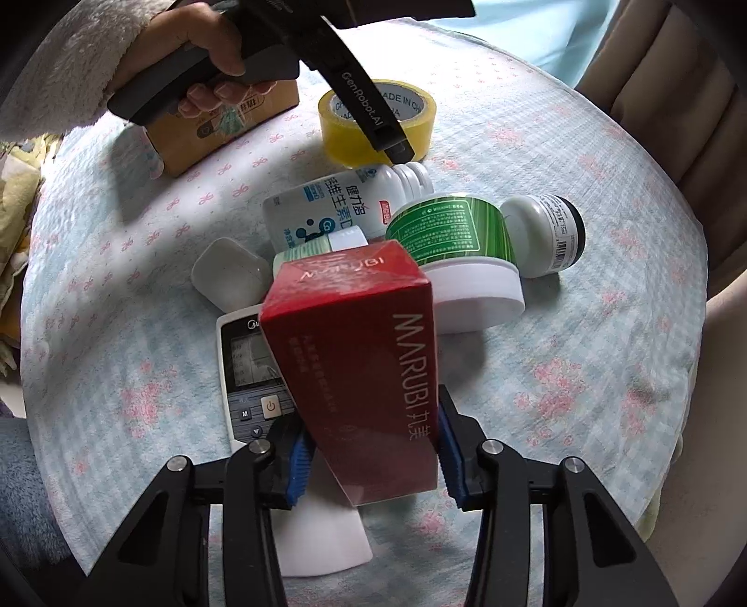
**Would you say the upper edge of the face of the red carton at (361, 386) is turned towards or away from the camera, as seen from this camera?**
Towards.

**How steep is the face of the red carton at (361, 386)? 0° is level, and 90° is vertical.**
51 degrees.

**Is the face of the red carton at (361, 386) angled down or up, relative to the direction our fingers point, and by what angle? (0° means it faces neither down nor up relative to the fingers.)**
Down by 15 degrees.

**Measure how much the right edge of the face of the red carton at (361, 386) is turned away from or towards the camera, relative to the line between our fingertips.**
Away by 7 degrees.

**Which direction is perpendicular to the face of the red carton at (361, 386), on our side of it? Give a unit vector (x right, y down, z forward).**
x=0.11, y=0.44, z=-0.89

